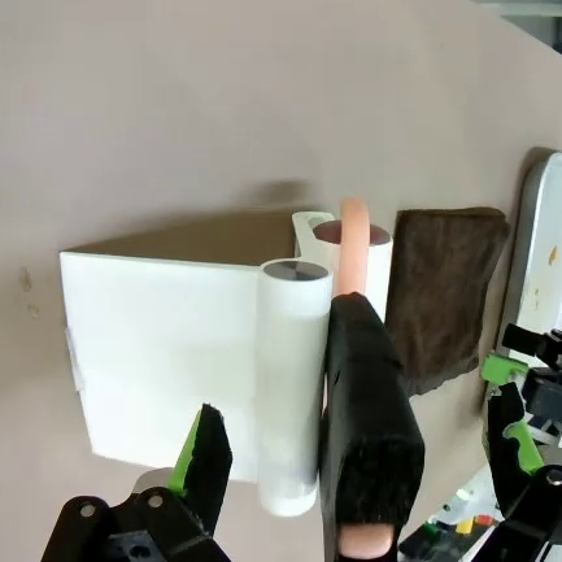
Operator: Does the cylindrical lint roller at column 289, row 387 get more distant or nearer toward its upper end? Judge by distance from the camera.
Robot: nearer
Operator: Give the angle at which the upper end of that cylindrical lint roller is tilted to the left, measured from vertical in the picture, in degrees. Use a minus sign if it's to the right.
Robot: -3
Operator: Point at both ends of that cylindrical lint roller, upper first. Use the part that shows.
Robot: column 296, row 260 and column 283, row 516
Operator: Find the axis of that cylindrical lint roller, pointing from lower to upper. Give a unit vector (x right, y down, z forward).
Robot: (0.04, -0.94, -0.33)
